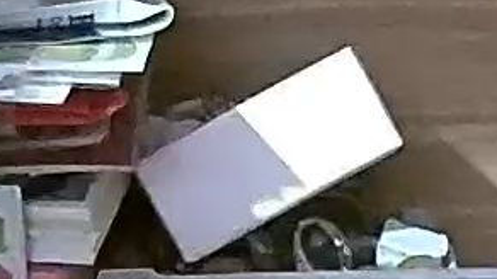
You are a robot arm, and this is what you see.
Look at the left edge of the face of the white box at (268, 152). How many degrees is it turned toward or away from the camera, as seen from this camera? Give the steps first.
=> Normal (right, down, forward): (-0.05, -0.07, -1.00)
Result: Away by 2°.
